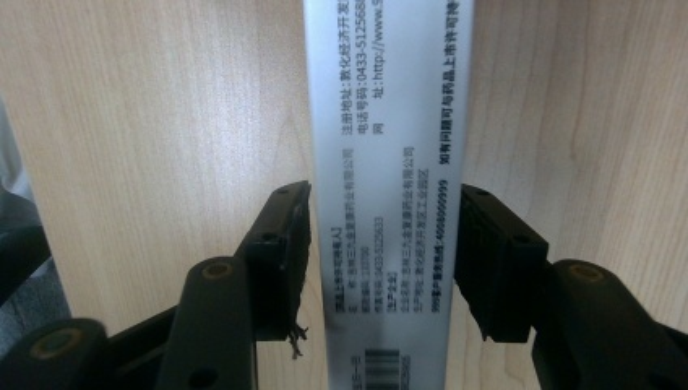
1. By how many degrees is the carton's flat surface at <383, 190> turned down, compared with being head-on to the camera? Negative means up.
18
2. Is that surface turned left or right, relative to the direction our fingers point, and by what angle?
1° left.
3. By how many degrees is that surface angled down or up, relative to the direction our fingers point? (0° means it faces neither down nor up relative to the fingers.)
1° down.
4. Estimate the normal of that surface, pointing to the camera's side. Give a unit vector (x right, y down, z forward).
[-0.01, 0.32, -0.95]
